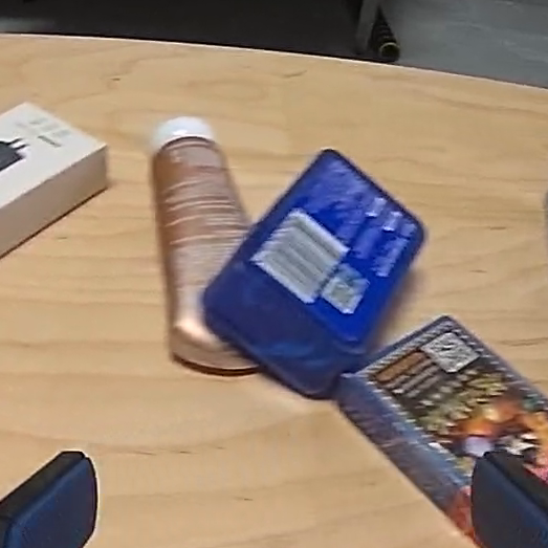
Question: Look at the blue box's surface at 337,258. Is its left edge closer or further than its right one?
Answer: Closer

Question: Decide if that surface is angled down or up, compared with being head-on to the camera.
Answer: Up

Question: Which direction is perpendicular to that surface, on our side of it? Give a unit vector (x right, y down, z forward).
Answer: x=0.45, y=-0.52, z=-0.72

